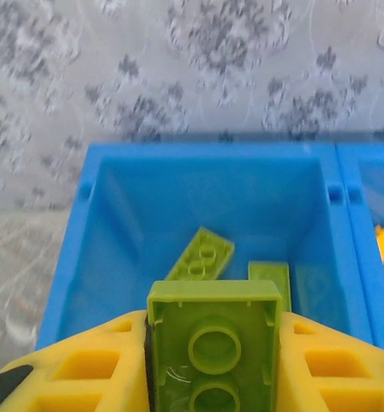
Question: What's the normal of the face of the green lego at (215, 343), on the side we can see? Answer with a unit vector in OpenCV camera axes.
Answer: x=-0.07, y=0.13, z=-0.99

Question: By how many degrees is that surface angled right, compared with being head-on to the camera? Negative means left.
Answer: 0

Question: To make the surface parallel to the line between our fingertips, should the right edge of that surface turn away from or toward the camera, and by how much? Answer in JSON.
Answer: {"turn": "none", "degrees": 0}

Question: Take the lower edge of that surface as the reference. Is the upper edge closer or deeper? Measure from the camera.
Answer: Closer

